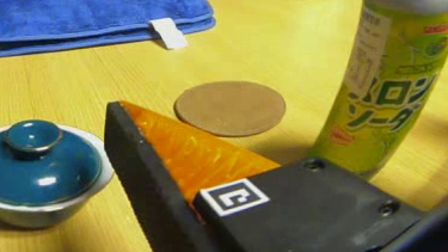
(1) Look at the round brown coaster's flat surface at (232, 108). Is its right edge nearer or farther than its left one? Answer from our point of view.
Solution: Farther
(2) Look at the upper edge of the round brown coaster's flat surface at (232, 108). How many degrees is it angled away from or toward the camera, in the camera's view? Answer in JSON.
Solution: {"direction": "away", "degrees": 58}
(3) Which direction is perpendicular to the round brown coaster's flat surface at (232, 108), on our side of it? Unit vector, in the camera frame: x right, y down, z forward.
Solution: (0.13, -0.81, -0.58)
